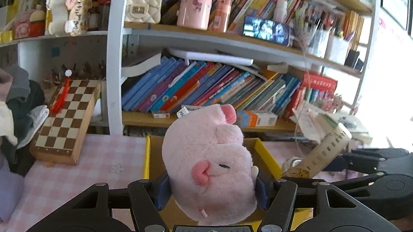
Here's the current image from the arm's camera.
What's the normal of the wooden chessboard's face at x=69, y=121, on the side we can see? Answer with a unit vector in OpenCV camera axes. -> x=0.20, y=-0.65, z=-0.73
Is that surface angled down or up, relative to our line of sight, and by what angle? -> up by 42 degrees
